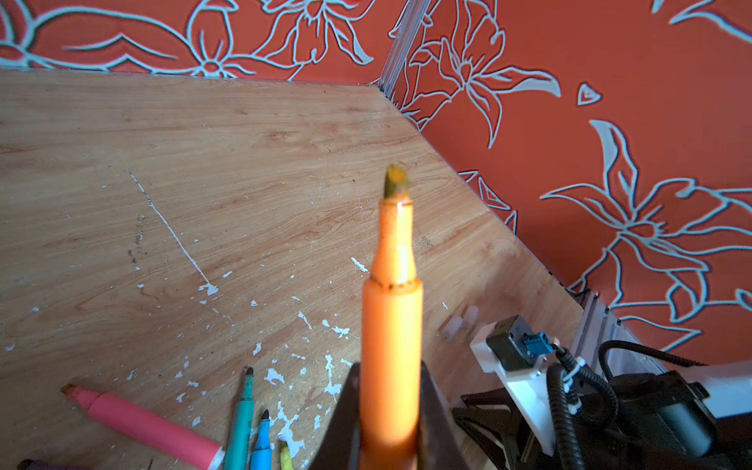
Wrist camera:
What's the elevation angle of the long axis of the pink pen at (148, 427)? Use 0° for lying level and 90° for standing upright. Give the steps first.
Ends: right (221, 461); left (61, 388)
Axis, left to right (right, down, forward): [0.88, 0.47, 0.08]
Up: [0.38, -0.58, -0.72]
Result: 0 degrees

